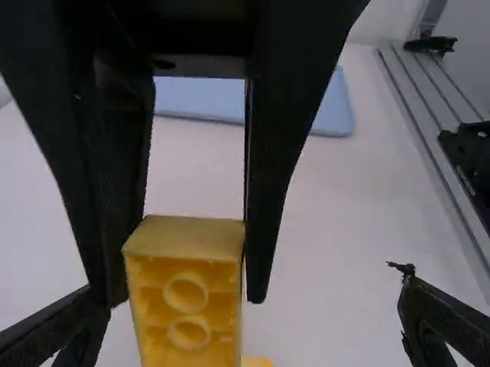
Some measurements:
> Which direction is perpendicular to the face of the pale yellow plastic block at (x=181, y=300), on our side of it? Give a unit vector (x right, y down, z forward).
[-0.03, 0.35, -0.93]
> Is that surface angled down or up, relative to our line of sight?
Down.
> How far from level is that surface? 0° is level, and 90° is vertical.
66°.
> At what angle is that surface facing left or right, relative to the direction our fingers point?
0°.
